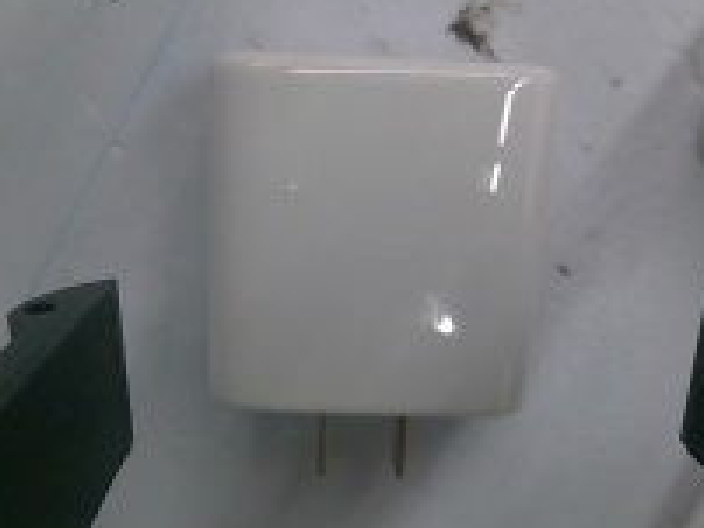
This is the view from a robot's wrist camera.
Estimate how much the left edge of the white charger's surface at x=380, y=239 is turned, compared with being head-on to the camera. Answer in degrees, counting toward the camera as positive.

2

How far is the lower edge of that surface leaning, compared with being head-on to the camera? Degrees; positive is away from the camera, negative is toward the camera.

5

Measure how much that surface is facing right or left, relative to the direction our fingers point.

0°.

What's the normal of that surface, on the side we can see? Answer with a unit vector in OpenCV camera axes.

x=0.01, y=0.12, z=-0.99

